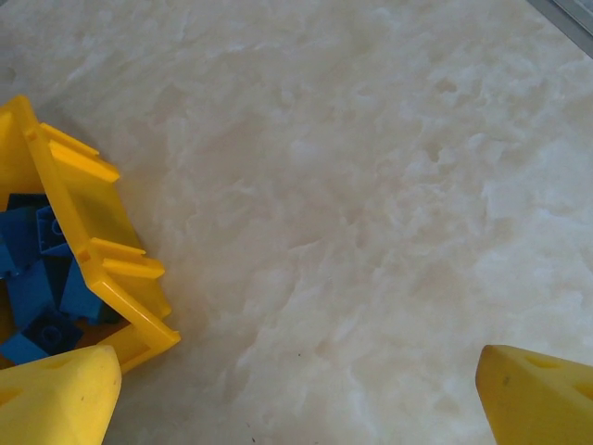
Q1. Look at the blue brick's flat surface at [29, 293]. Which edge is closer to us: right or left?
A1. The right edge.

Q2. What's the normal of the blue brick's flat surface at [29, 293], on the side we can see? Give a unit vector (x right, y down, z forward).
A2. x=-0.17, y=-0.22, z=-0.96

